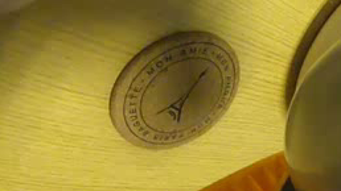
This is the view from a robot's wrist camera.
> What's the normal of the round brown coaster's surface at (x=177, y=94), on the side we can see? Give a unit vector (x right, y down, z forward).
[0.52, 0.52, -0.68]
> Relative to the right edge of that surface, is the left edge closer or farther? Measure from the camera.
closer
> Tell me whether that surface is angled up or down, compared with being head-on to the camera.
down
